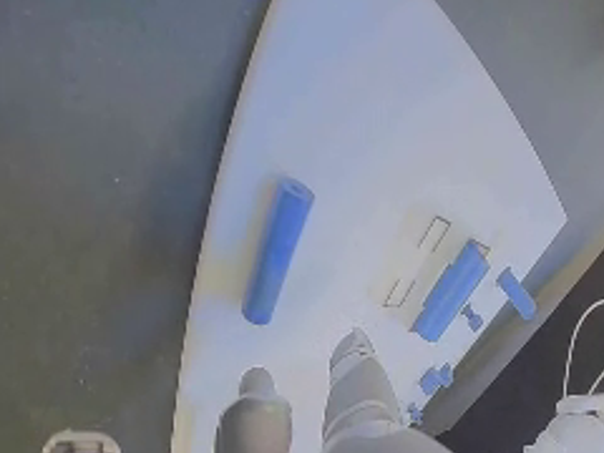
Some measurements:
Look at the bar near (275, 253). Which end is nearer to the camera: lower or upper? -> Upper
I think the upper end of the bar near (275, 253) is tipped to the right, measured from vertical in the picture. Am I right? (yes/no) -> Yes
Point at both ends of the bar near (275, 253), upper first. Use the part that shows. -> (300, 182) and (253, 323)
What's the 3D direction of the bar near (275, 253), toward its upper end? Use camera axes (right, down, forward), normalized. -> (0.38, -0.85, -0.36)
